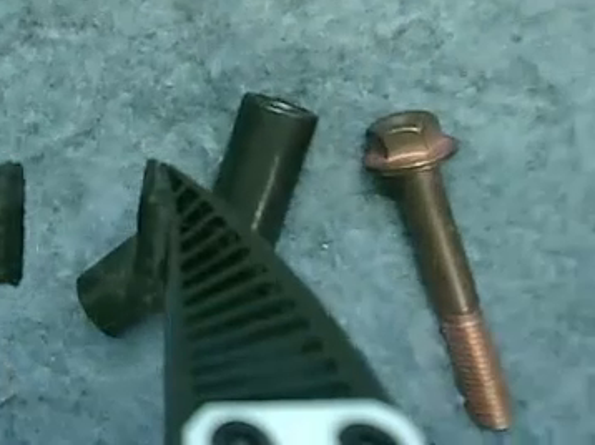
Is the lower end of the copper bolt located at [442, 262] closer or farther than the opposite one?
farther
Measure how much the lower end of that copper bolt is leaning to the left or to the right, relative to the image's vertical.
to the right by 18 degrees
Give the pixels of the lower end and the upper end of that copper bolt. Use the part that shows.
[494, 430] and [394, 114]
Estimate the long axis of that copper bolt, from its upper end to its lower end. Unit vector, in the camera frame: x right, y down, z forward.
[0.27, 0.88, 0.39]
